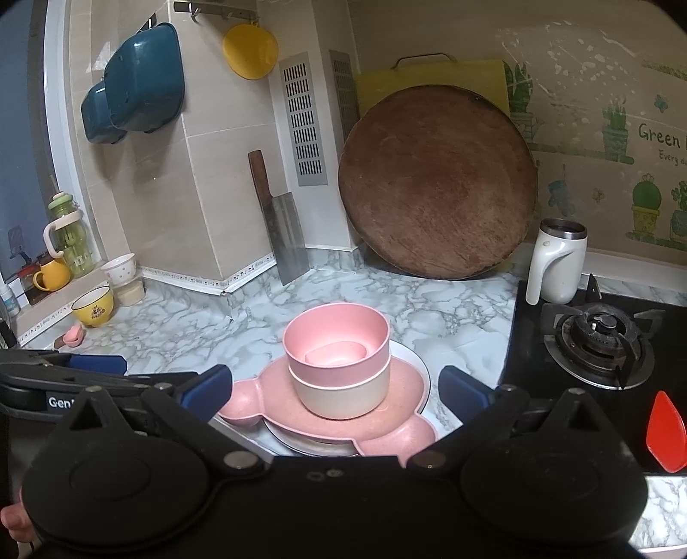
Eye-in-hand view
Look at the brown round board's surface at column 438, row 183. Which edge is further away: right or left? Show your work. Normal (right, down, forward): [-0.41, 0.49, -0.77]
Result: left
